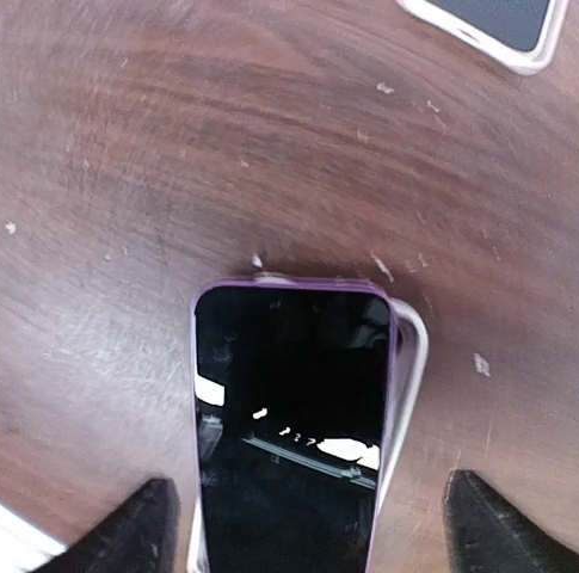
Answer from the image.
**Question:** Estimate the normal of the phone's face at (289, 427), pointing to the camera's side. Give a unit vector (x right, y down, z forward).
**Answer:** (-0.03, 0.07, -1.00)

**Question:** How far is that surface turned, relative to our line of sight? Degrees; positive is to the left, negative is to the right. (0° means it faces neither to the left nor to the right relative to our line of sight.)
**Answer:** 2

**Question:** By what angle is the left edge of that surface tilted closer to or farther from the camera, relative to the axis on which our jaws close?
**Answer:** 1 deg closer to the camera

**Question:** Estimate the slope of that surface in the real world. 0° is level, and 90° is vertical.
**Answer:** 2 deg

